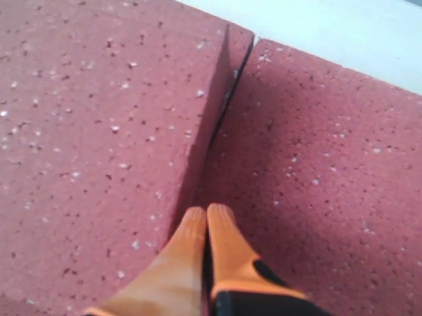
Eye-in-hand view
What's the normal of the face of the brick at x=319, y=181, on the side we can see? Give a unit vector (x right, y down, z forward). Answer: [-0.08, -0.06, -0.99]
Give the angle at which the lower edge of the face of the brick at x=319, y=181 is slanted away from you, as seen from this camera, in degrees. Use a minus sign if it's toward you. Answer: 0
